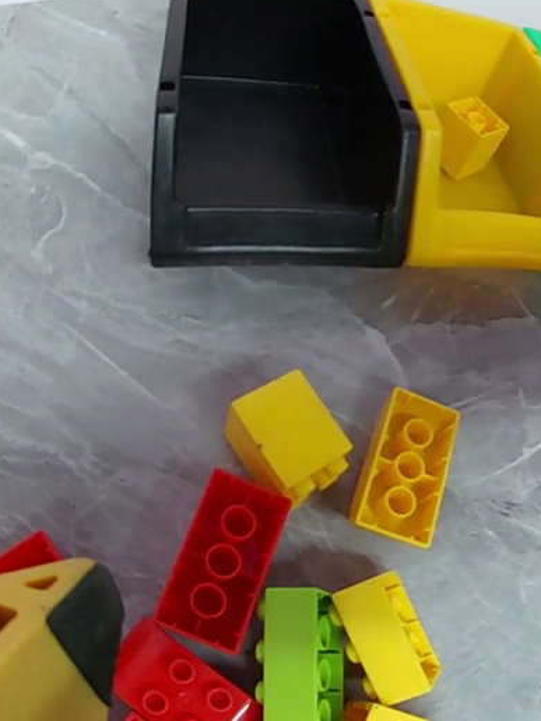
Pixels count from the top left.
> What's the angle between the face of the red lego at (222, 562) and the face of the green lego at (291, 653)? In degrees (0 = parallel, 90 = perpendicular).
22°
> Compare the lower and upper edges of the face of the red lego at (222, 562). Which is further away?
the upper edge
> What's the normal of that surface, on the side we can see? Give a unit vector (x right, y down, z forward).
(0.08, -0.52, -0.85)
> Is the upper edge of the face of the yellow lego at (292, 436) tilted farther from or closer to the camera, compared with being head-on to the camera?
farther from the camera
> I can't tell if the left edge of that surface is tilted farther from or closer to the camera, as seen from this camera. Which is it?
closer to the camera
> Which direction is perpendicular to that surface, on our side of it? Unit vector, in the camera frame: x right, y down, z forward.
(0.17, -0.45, -0.88)
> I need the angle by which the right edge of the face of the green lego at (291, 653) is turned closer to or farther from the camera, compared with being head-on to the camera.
closer to the camera by 17°
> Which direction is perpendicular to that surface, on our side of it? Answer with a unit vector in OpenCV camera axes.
(-0.30, -0.48, -0.82)
